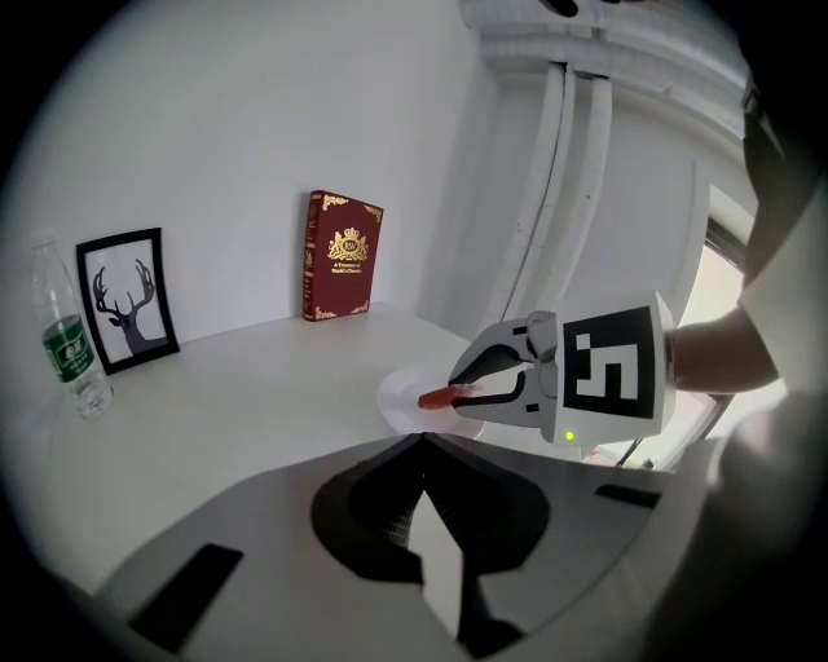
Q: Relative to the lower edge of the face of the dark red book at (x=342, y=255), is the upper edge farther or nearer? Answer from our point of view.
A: Nearer
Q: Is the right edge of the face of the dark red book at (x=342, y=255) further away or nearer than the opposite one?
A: Further away
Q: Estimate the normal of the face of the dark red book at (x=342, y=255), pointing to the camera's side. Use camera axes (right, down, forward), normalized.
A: [0.78, 0.39, -0.49]
